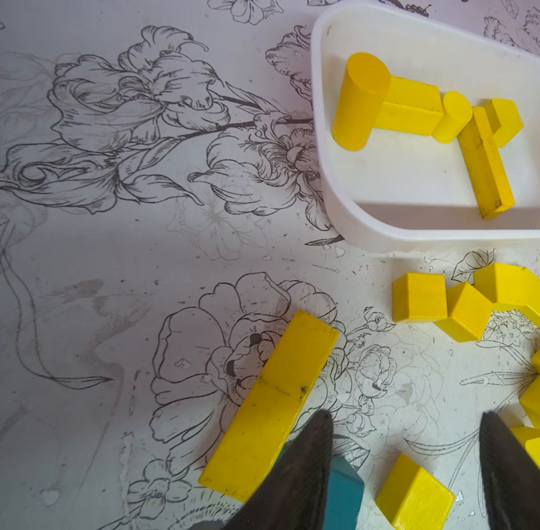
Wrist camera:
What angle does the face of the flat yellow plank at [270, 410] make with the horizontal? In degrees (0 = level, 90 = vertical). 1°
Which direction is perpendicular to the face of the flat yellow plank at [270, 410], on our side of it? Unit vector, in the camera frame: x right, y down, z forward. (-0.04, -0.28, -0.96)
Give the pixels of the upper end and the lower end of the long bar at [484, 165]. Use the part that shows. [468, 110] and [499, 216]
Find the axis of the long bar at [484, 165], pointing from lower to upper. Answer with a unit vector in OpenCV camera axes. (-0.15, -0.96, 0.25)
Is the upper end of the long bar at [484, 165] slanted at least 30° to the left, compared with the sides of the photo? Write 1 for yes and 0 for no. 0
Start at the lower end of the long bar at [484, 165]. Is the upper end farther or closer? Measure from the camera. farther
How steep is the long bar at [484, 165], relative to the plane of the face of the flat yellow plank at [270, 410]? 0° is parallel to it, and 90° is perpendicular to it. 2°
